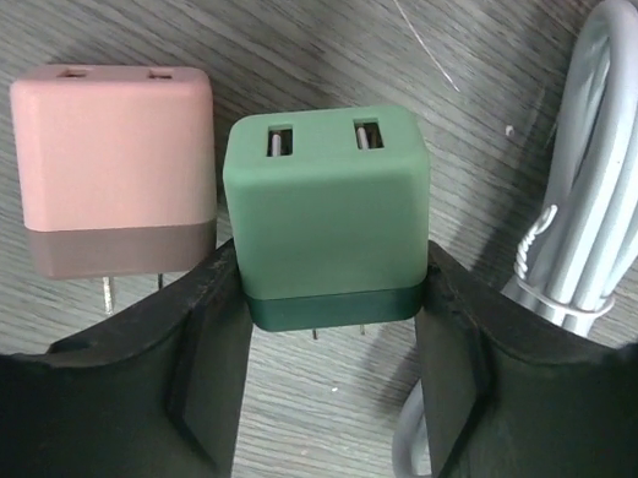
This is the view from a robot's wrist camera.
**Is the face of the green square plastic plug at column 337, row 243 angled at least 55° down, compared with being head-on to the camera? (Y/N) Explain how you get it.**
Normal (right, down, forward): x=0.00, y=0.60, z=-0.80
Result: N

